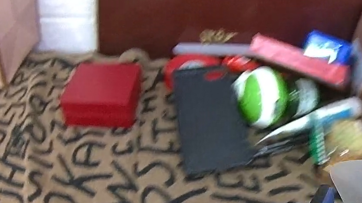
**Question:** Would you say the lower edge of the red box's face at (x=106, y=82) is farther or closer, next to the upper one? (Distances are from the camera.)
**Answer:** Closer.

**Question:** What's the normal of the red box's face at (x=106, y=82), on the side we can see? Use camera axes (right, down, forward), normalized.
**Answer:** x=-0.03, y=-0.78, z=-0.63

